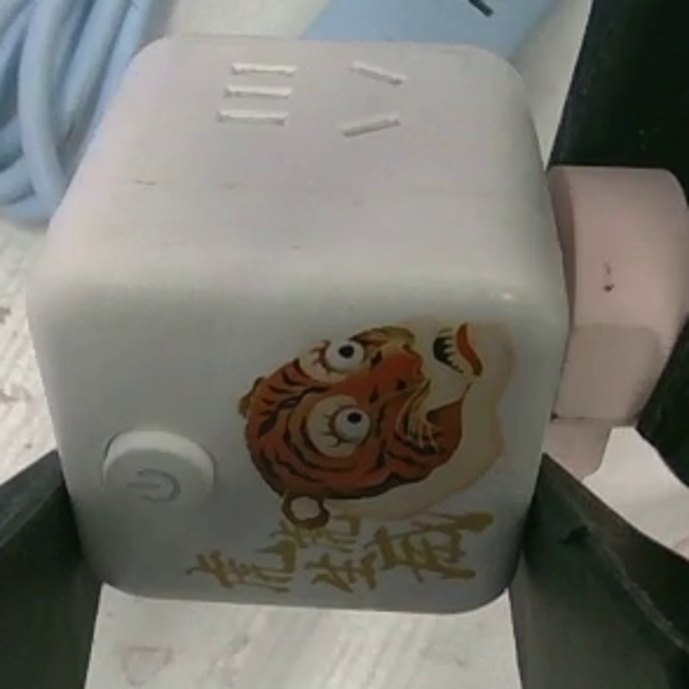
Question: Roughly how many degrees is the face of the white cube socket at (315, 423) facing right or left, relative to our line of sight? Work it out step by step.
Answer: Normal (right, down, forward): (-0.02, 0.60, -0.80)
Result: Left by 3 degrees

